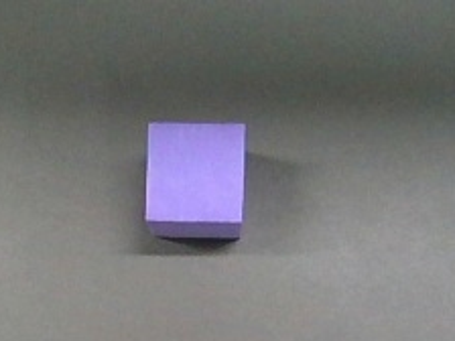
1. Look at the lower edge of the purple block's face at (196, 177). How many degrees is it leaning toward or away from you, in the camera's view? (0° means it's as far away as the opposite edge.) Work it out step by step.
Normal (right, down, forward): [-0.02, -0.27, -0.96]
Result: 15 degrees toward me
